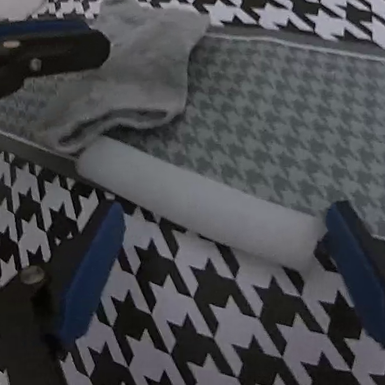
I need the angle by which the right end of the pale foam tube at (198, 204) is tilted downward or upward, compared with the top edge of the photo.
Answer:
downward by 22 degrees
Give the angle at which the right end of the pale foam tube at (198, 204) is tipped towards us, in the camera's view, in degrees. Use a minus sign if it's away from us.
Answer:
25
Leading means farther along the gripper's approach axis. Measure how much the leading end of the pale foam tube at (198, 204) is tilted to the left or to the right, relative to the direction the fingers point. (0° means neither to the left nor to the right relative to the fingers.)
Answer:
to the left by 64 degrees
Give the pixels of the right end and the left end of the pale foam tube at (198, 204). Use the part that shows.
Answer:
(318, 249) and (81, 151)
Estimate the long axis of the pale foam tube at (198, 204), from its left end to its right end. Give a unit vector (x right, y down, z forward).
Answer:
(0.85, 0.34, -0.40)
